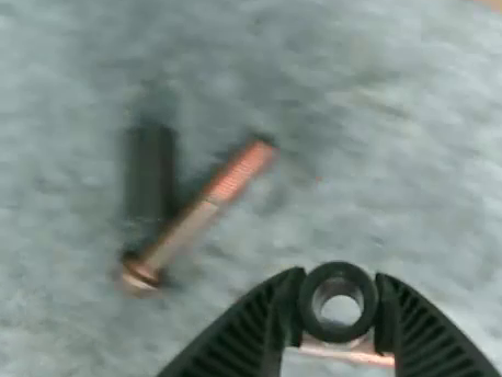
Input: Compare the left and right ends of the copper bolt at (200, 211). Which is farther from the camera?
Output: left
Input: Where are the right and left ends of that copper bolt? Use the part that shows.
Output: (269, 143) and (124, 287)
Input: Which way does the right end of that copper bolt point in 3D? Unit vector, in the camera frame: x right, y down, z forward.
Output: (0.67, -0.69, -0.27)
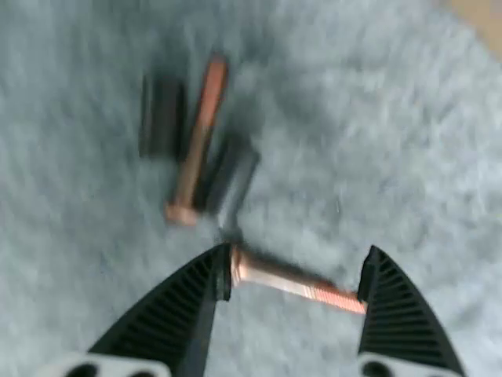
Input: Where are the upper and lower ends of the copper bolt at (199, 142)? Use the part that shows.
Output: (221, 57) and (177, 223)
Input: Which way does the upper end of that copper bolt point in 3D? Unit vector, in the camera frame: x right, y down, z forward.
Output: (0.26, -0.96, -0.07)
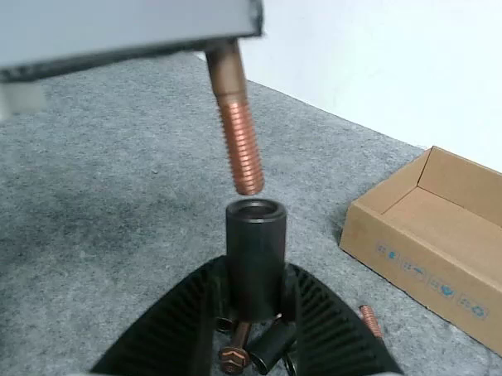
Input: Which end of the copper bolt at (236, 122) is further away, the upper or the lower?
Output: lower
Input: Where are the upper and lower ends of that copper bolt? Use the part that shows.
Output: (221, 42) and (251, 194)
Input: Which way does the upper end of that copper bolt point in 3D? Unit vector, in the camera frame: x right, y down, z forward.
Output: (-0.18, -0.93, -0.31)
